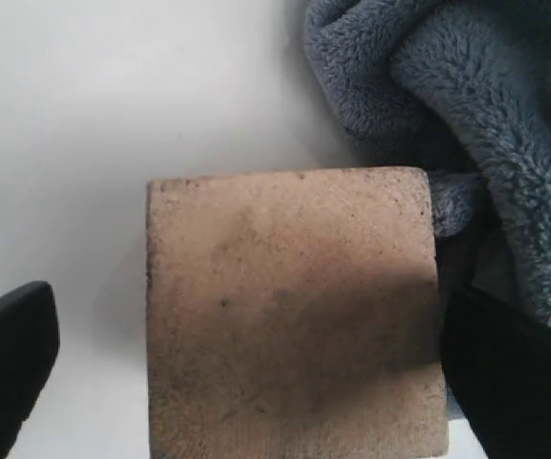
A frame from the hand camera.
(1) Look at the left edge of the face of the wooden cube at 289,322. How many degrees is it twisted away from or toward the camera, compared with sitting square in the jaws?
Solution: Toward by 4 deg.
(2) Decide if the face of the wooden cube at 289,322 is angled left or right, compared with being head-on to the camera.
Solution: Right.
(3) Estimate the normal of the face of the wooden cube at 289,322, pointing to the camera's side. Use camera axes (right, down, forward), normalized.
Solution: (0.15, -0.03, -0.99)
